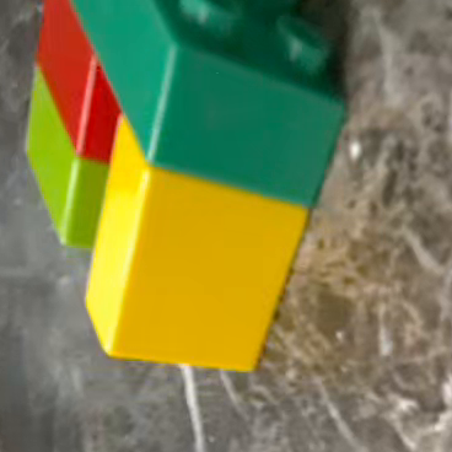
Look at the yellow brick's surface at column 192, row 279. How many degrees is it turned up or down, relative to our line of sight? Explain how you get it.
Normal (right, down, forward): [0.28, 0.57, -0.77]
Result: Down by 39°
